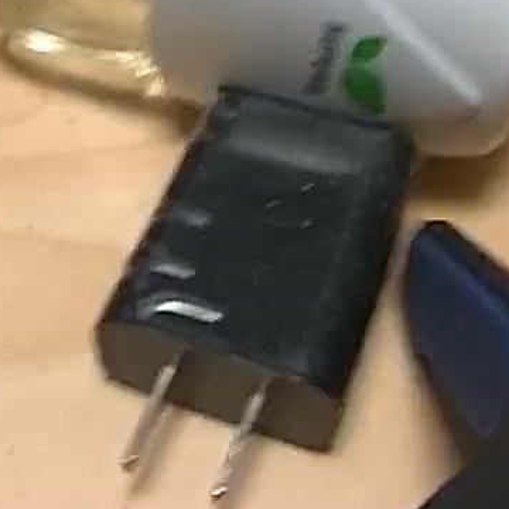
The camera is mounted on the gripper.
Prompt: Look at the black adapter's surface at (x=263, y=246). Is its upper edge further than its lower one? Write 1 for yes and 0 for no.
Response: 1

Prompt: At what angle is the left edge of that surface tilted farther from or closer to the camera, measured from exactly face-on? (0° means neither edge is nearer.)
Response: 2 degrees closer

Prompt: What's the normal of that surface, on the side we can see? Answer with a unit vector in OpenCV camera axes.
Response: (0.03, -0.48, -0.88)

